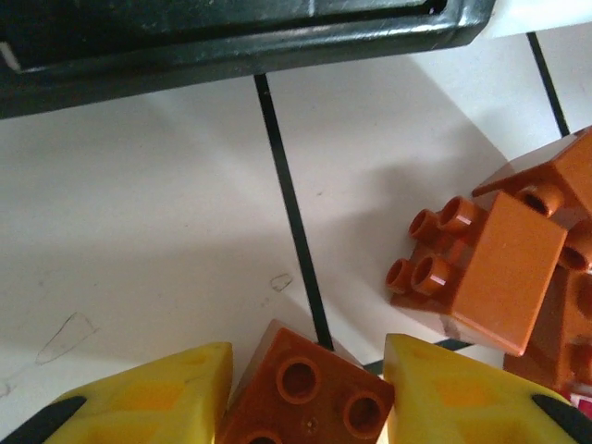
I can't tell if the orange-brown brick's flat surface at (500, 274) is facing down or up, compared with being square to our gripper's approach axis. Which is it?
Up.

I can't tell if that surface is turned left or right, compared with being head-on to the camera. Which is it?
Right.

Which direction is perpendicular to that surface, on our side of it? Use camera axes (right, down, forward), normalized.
[0.10, -0.18, -0.98]

